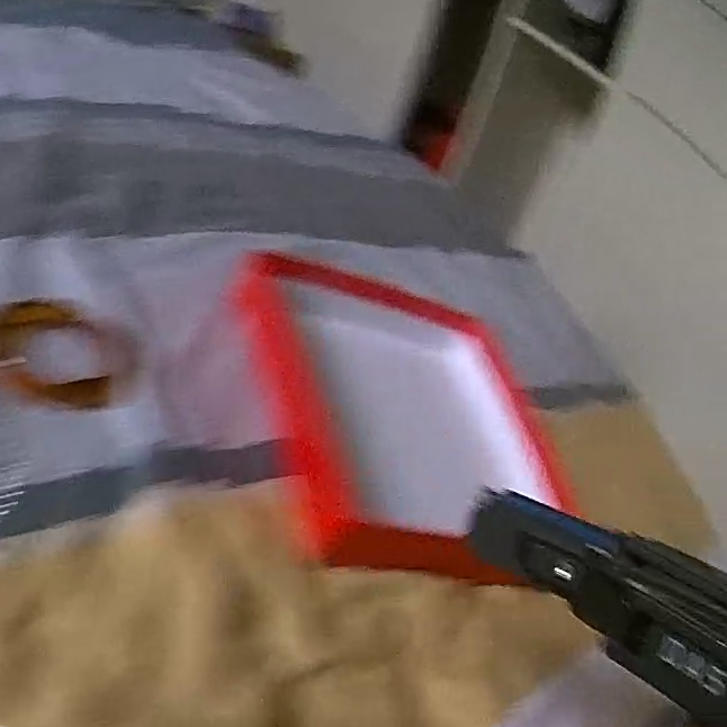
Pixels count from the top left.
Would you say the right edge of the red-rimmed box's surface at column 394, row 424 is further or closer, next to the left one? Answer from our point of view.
Further.
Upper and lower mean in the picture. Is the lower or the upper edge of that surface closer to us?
Lower.
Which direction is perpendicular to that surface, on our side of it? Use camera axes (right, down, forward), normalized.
x=0.51, y=-0.69, z=-0.51
